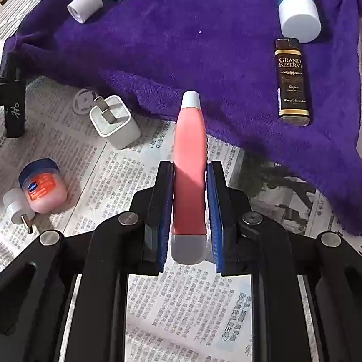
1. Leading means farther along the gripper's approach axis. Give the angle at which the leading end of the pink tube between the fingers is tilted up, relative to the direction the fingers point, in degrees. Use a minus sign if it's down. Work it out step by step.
Ends: upper (191, 90); lower (188, 264)
Axis, lower to upper (right, down, forward): x=0.03, y=-0.97, z=0.25
Fingers: x=0.03, y=-0.53, z=0.85
Result: 43
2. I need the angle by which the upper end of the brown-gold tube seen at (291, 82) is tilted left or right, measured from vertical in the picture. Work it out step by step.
Ends: upper (284, 37); lower (296, 127)
Result: Left by 7 deg
